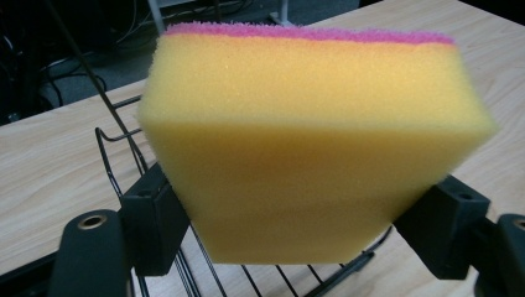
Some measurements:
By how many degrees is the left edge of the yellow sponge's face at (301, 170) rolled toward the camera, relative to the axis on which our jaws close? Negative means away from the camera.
0
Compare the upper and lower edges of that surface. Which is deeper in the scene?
Lower.
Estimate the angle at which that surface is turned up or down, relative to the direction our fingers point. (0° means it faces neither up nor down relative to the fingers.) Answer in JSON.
{"direction": "down", "degrees": 36}
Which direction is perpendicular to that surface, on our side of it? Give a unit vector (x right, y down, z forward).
(0.00, 0.81, -0.59)
